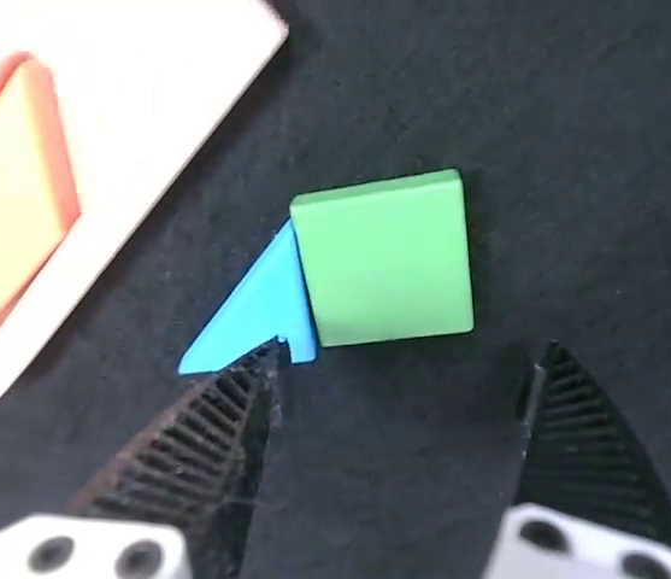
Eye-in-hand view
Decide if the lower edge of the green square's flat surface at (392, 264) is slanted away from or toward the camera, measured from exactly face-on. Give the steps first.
Normal (right, down, forward): x=-0.06, y=0.48, z=-0.88
Result: Away from the camera
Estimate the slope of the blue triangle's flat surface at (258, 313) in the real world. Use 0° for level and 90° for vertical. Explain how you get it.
Normal (right, down, forward): x=-0.12, y=0.46, z=-0.88
Up: x=-0.04, y=0.49, z=-0.87
Result: 5 deg
